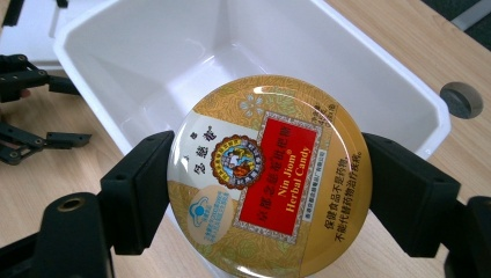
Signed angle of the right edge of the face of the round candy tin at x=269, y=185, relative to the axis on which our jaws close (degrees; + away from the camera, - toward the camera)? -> 0
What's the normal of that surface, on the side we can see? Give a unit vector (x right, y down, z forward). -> [0.00, -0.13, -0.99]
